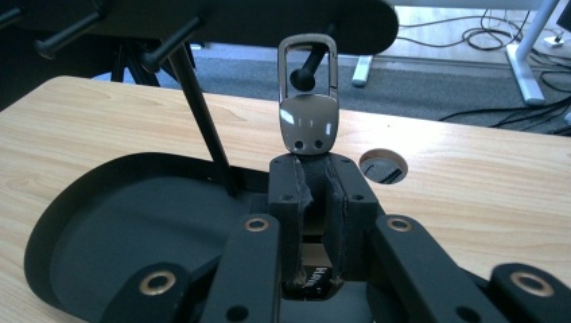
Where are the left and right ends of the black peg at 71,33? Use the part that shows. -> 38,53 and 102,14
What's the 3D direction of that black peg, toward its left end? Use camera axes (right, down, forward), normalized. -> x=-0.27, y=0.73, z=-0.63
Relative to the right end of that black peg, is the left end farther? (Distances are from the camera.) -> Nope.
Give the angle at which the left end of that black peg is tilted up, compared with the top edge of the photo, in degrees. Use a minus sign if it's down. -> -32
